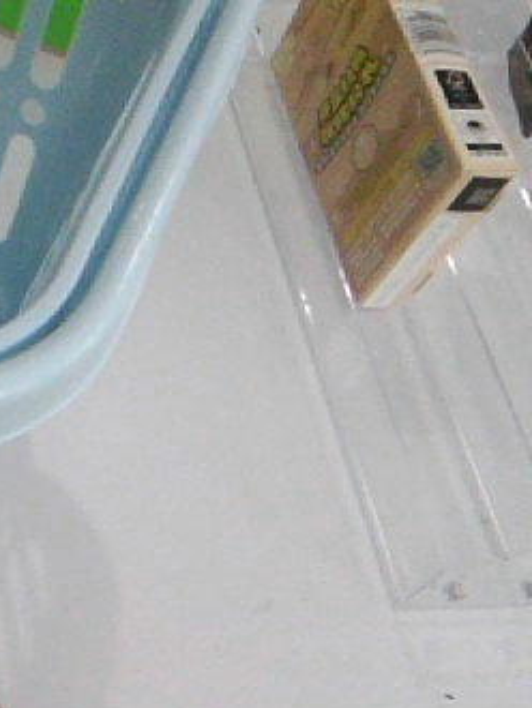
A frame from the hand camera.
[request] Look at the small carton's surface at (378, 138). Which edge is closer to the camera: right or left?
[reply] The right edge.
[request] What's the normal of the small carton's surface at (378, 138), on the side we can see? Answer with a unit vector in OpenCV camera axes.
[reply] [-0.88, -0.01, -0.47]
